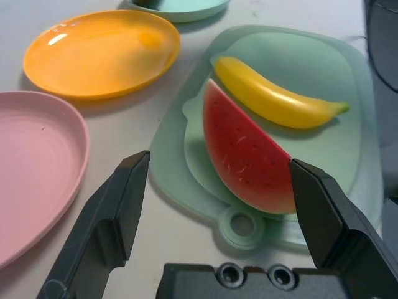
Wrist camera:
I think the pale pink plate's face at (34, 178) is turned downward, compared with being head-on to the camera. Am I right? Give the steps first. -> Normal (right, down, forward): [-0.05, -0.58, -0.81]
Result: no
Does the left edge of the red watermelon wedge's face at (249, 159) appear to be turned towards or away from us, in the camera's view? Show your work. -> Normal (right, down, forward): [-0.80, 0.09, -0.60]
Result: away
